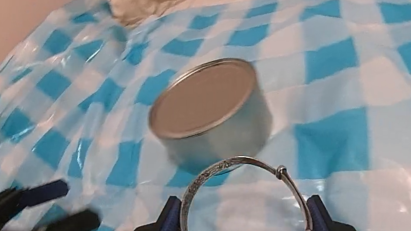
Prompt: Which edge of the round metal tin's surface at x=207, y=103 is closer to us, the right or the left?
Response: The right edge

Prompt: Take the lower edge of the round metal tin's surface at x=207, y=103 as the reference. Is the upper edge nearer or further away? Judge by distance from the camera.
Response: Further away

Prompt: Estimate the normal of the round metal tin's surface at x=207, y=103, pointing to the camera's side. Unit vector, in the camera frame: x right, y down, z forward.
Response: [-0.43, -0.69, -0.58]

